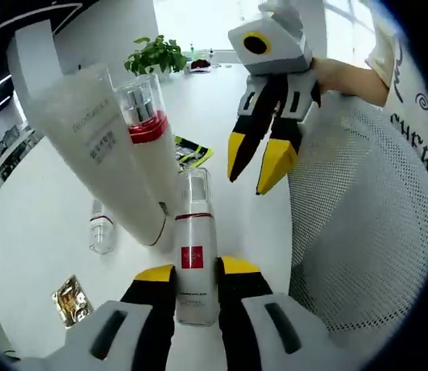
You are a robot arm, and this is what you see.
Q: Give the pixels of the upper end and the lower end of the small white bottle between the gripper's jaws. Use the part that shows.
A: [194, 167] and [197, 325]
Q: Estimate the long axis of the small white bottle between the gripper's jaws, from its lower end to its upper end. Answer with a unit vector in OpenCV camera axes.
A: x=-0.08, y=-0.87, z=0.48
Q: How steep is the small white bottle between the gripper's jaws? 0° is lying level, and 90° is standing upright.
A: 13°
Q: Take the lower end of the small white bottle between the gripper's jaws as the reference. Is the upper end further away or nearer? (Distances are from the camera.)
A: Further away
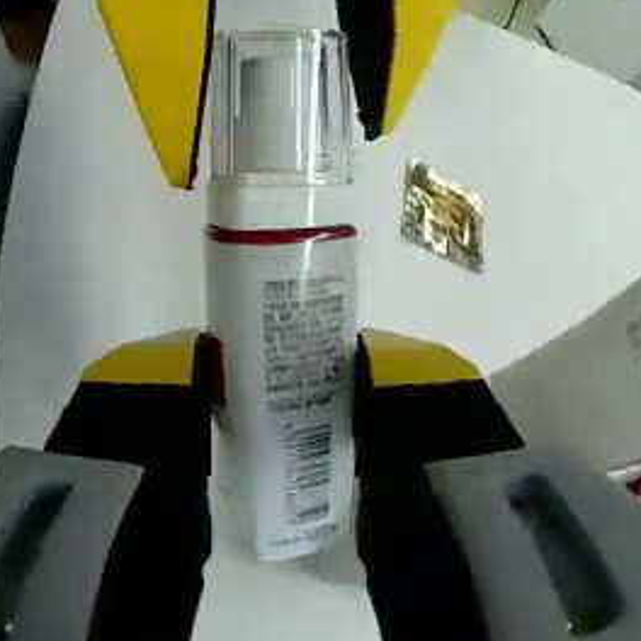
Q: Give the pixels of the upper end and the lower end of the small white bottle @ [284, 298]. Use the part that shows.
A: [280, 30] and [290, 559]
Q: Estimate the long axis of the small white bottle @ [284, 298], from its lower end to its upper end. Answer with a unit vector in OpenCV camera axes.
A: x=-0.01, y=-0.97, z=-0.25
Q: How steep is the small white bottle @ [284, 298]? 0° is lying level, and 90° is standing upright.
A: 31°
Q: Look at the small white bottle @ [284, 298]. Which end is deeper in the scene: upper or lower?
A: The lower end
